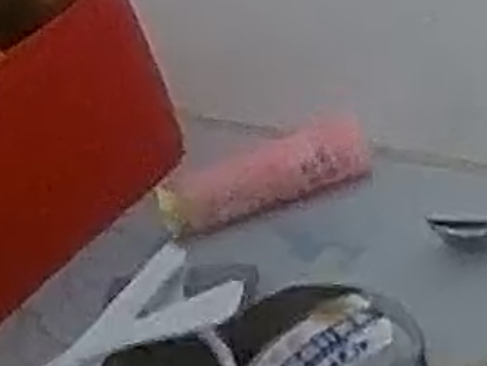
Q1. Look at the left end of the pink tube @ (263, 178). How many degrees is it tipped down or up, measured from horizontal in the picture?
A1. Down by 21 degrees.

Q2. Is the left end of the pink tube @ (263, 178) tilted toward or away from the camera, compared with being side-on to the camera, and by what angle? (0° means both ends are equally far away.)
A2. Away from the camera by 4 degrees.

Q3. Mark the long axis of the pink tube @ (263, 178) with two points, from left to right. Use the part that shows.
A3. (162, 218) and (366, 141)

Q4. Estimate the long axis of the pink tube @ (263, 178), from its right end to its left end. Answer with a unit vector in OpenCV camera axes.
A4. [-0.93, 0.35, 0.09]

